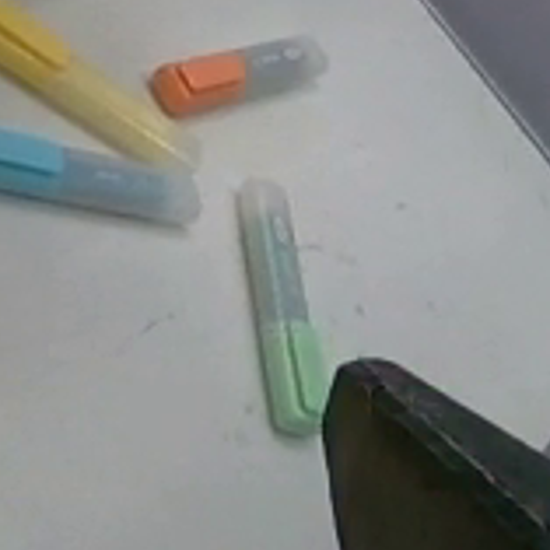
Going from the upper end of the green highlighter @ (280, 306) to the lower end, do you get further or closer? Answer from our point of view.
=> closer
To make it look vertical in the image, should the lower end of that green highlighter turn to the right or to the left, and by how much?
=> turn it to the left by 11 degrees
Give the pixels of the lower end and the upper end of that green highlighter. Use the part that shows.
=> (307, 436) and (254, 179)
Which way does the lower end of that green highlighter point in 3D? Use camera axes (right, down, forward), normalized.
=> [0.17, 0.85, -0.50]
